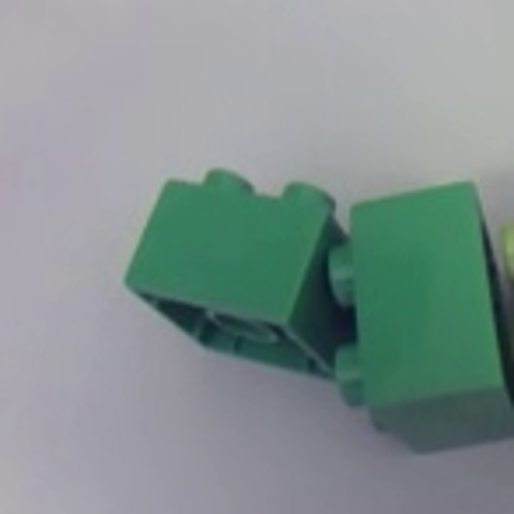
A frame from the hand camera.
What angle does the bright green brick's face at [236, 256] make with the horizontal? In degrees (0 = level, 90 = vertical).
1 deg
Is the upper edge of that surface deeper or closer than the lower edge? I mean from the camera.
deeper
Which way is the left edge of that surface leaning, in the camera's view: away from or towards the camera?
away from the camera
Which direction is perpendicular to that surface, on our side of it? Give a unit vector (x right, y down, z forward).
[-0.38, -0.41, -0.83]
